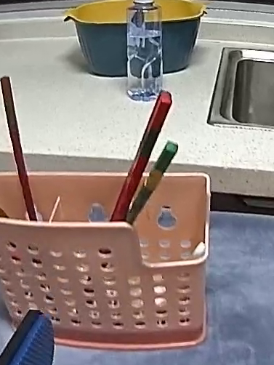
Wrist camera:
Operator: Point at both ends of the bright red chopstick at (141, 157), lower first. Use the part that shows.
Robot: (116, 222) and (168, 92)
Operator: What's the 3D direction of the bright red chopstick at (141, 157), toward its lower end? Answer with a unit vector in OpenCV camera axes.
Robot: x=-0.30, y=0.75, z=0.59
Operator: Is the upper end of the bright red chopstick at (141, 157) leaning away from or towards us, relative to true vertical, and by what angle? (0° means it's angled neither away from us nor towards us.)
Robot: 8 degrees towards
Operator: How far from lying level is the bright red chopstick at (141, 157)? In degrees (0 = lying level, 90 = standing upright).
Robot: 67 degrees
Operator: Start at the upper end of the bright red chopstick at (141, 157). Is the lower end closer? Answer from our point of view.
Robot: No
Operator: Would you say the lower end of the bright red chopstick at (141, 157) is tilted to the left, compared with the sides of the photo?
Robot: Yes
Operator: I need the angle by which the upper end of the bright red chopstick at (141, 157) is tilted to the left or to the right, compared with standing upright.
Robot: 21 degrees right
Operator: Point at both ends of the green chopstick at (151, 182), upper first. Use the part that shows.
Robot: (175, 143) and (127, 222)
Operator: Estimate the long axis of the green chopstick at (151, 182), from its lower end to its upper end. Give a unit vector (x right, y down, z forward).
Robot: x=0.30, y=-0.54, z=-0.79
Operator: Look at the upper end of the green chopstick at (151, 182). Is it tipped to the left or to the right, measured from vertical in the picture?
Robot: Right
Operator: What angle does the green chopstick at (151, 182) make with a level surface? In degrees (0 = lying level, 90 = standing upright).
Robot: 58 degrees
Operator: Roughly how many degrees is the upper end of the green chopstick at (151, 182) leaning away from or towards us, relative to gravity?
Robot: 25 degrees towards
